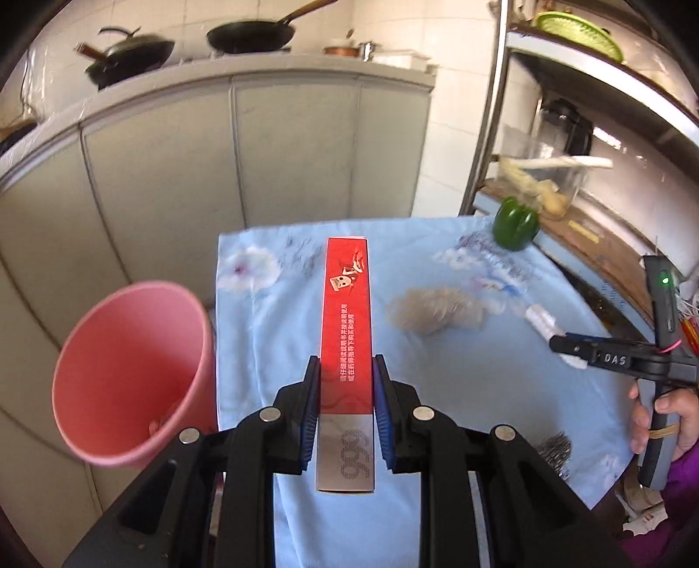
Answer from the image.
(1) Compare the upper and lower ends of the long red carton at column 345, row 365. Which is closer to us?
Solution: The lower end
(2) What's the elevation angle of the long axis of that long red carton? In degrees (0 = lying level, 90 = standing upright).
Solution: 8°
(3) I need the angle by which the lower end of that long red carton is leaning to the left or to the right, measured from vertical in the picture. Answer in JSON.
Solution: {"direction": "none", "degrees": 0}
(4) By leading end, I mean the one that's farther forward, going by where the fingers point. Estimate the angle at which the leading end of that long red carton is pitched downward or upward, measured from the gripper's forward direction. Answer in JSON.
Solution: {"direction": "up", "degrees": 38}
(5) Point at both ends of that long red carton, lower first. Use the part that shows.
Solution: column 344, row 492 and column 346, row 236
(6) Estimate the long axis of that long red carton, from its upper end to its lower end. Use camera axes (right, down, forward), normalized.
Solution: x=0.00, y=0.77, z=-0.64
